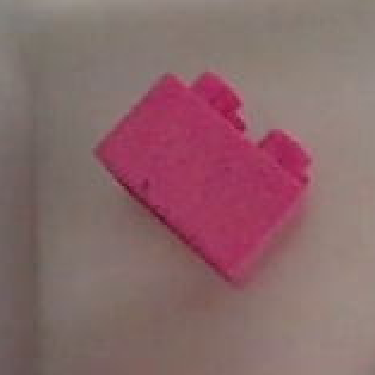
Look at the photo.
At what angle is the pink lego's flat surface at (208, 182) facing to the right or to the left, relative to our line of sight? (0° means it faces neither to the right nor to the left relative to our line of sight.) left by 5°
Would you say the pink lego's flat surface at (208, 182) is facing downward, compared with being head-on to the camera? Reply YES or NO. NO
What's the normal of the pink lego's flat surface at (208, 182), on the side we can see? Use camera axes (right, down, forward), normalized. (-0.10, -0.19, -0.98)
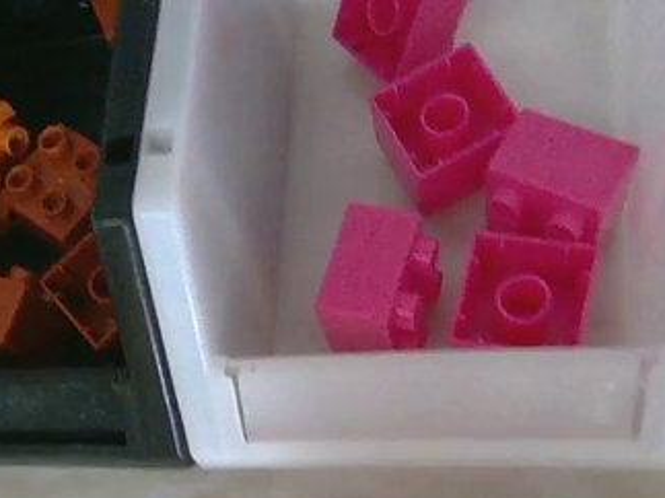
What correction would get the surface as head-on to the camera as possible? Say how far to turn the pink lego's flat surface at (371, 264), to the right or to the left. turn it right by 10°
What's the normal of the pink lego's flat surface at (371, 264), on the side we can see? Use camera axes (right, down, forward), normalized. (-0.18, -0.53, -0.83)
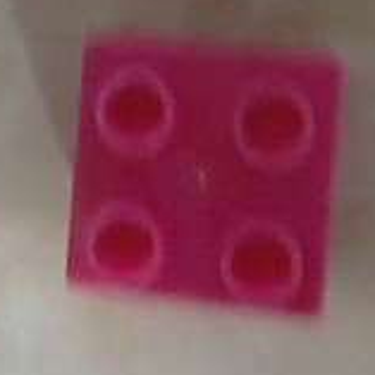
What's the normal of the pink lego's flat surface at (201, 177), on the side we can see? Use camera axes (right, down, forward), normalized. (-0.06, 0.19, -0.98)
